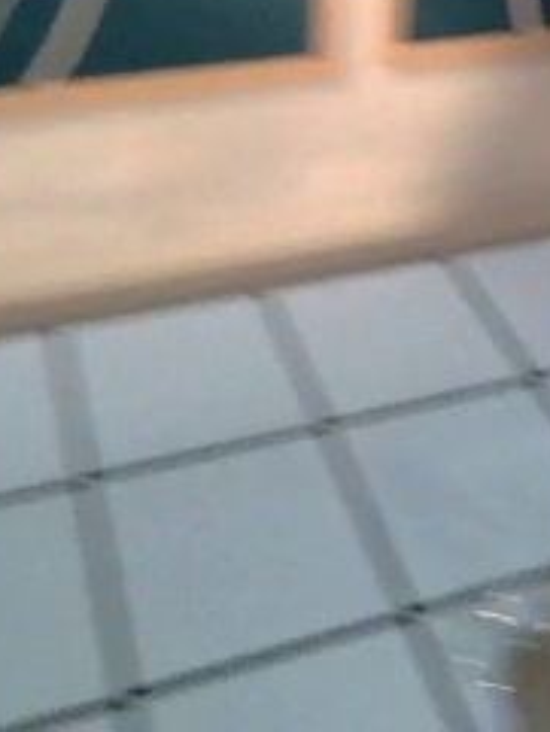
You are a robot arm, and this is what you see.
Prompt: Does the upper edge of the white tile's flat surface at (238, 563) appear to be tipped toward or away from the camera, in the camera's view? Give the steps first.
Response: Normal (right, down, forward): x=0.00, y=-0.77, z=-0.64
Result: away from the camera

